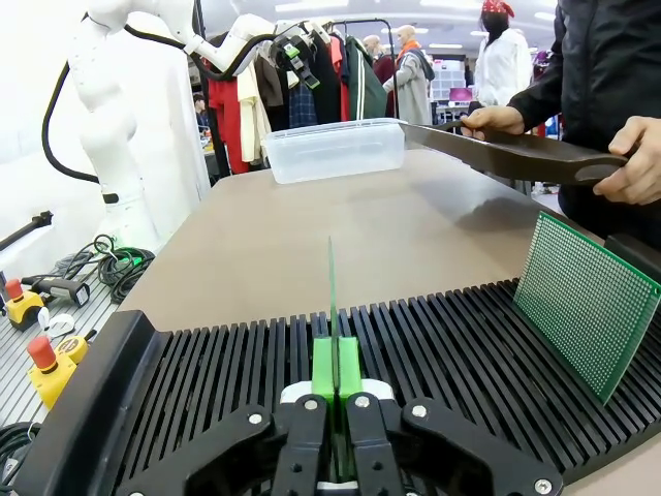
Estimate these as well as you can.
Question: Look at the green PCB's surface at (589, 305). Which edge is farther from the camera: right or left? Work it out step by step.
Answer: Normal (right, down, forward): [-0.99, -0.07, -0.14]
Result: Left

